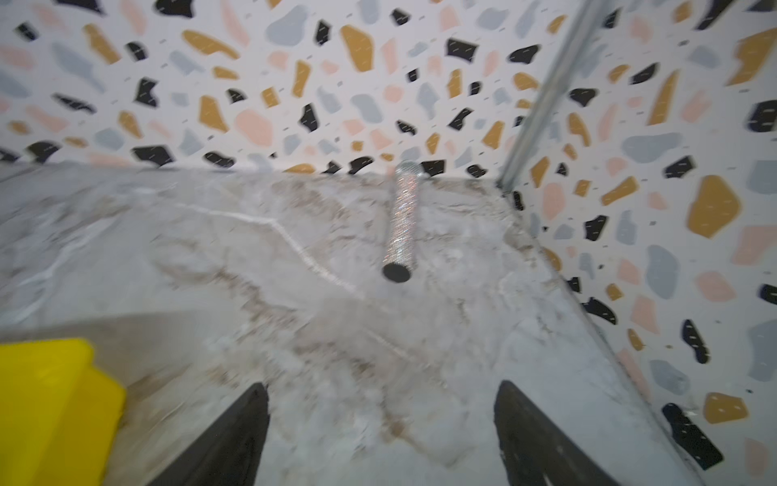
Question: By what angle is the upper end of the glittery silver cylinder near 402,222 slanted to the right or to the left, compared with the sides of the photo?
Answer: 6° right

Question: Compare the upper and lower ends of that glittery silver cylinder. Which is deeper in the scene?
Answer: upper

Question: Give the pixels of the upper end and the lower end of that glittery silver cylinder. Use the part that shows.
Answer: 409,160 and 396,282

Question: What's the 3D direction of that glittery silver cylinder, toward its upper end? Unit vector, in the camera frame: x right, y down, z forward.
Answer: x=0.11, y=-0.74, z=0.67

